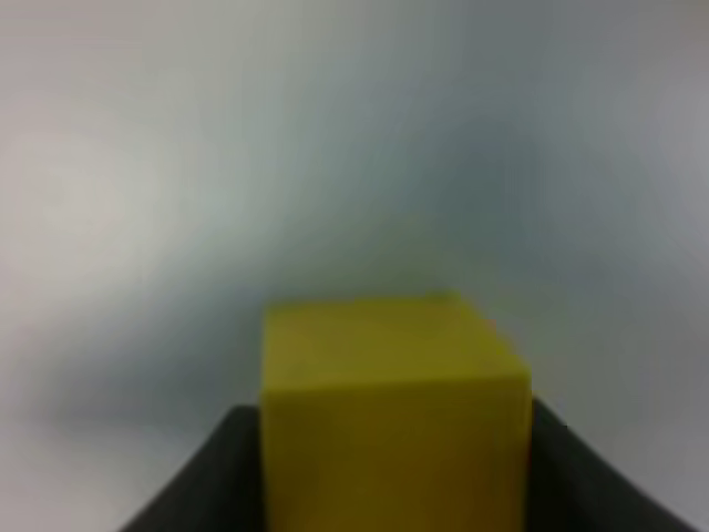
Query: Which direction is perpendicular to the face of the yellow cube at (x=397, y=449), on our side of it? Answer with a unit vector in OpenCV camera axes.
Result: x=0.07, y=0.19, z=-0.98
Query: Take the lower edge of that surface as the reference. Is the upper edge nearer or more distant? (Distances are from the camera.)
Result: nearer
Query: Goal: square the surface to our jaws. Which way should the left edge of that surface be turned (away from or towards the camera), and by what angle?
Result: turn it 4° away from the camera
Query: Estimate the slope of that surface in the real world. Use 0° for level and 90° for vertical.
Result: 4°
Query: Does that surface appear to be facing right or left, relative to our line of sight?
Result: right
